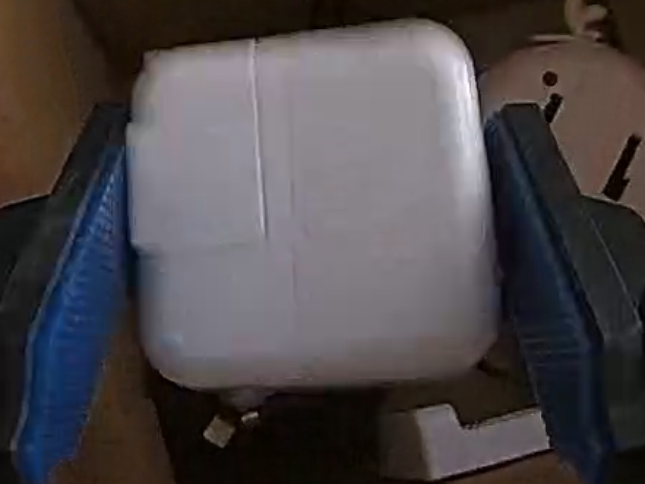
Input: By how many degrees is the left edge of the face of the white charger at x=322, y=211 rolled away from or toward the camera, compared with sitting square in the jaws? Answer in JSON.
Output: {"direction": "away", "degrees": 5}
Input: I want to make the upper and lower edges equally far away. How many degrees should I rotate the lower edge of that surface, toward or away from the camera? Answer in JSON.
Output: {"turn": "away", "degrees": 12}
